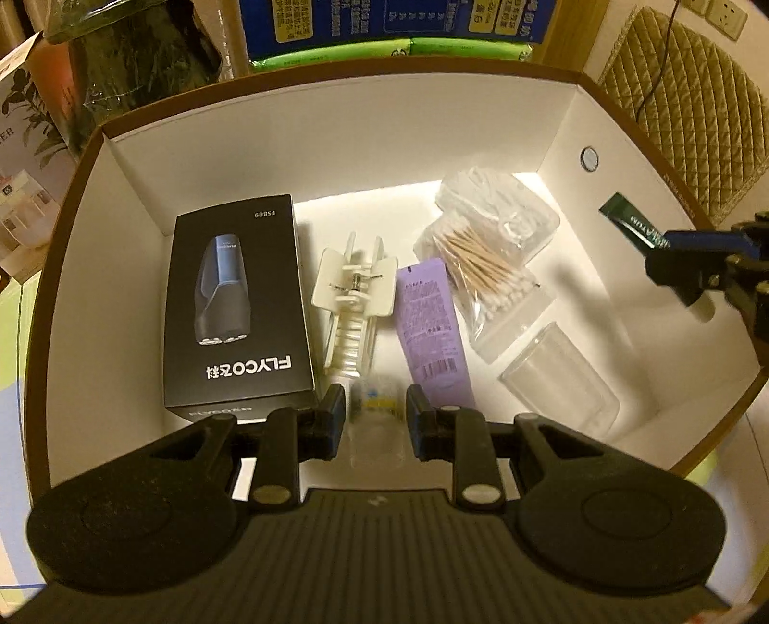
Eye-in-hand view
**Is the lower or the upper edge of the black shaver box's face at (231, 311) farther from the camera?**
upper

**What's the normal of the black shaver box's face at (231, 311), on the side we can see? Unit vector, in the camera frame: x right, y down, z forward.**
[0.09, -0.41, -0.90]

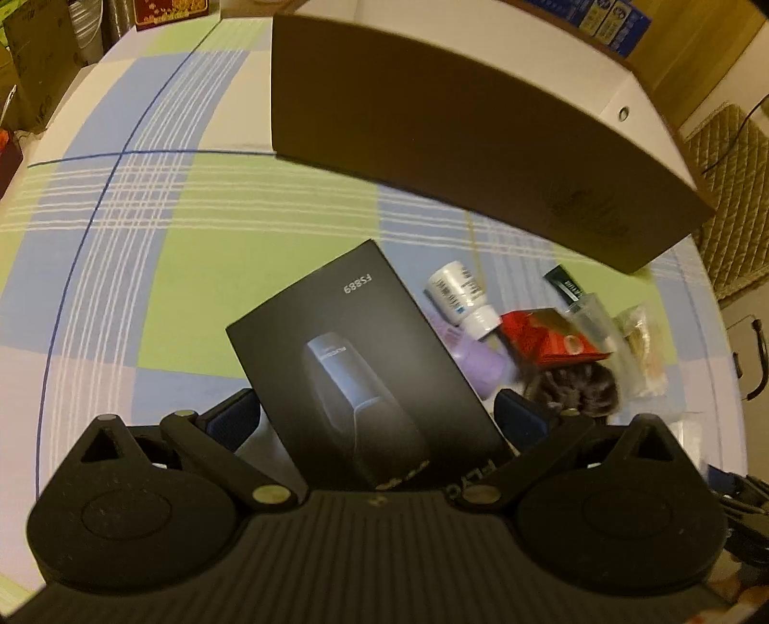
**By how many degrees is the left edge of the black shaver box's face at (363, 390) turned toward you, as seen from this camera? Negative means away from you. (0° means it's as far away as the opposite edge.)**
-6

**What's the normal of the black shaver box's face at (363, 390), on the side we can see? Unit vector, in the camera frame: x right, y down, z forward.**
[-0.05, -0.23, -0.97]

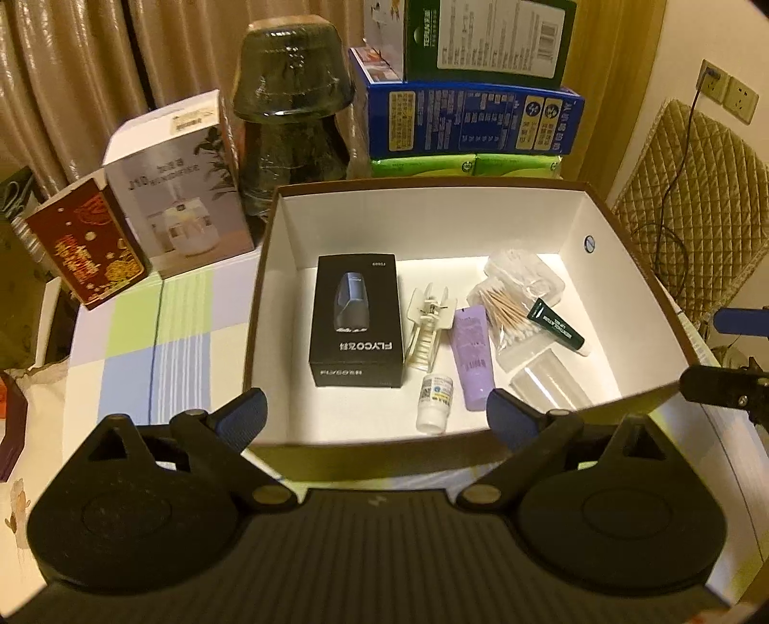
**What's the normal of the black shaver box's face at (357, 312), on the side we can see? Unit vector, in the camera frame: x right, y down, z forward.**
[0.03, -0.58, -0.81]

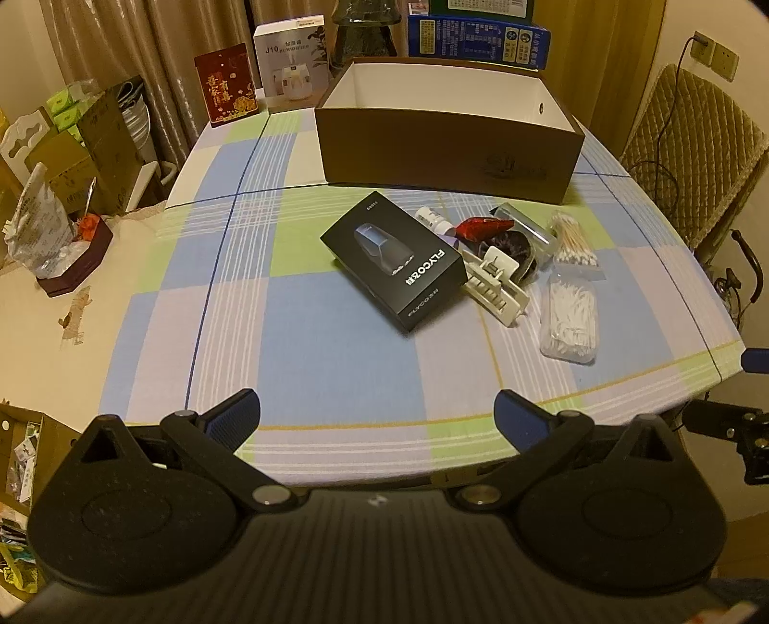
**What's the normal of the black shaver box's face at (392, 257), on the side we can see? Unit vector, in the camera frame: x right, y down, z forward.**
[-0.26, -0.38, -0.89]

